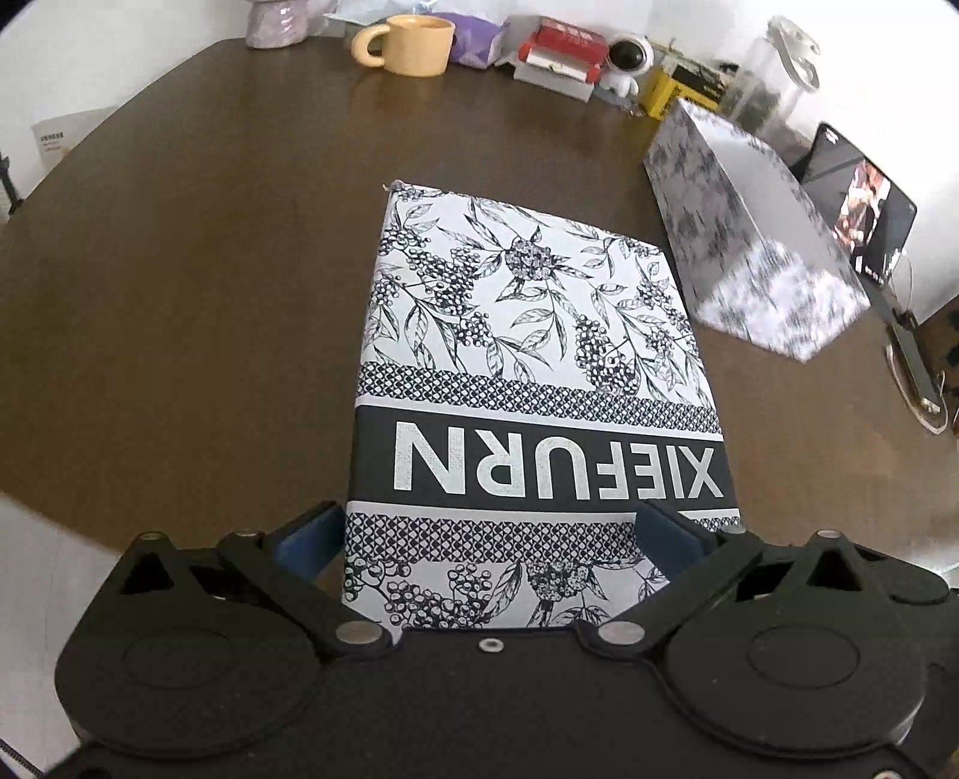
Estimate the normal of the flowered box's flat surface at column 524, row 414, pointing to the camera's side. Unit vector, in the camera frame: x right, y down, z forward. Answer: (0.25, -0.46, -0.85)
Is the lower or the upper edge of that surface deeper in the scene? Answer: the upper edge
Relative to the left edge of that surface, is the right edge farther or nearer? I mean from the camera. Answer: farther
